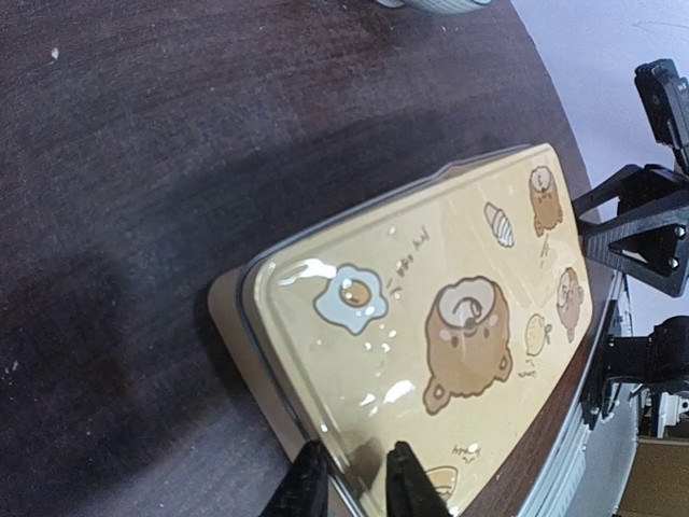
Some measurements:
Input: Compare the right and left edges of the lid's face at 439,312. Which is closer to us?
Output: left
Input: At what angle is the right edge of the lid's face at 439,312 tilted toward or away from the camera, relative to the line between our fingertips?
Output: away by 35°
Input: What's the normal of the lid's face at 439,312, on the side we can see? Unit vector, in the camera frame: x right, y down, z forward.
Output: [0.54, -0.10, -0.84]
